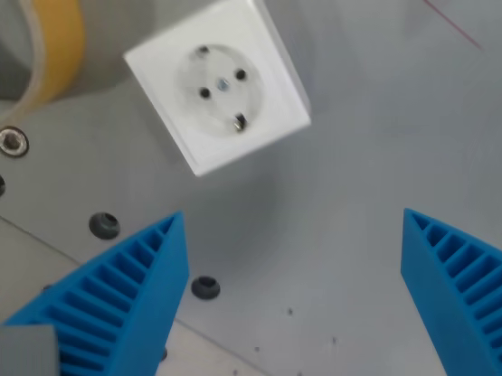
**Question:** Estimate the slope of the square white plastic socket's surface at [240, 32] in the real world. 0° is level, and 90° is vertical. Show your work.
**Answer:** Normal (right, down, forward): [-0.08, 0.35, -0.93]
Up: [-0.06, 0.36, -0.93]
Result: 1°.

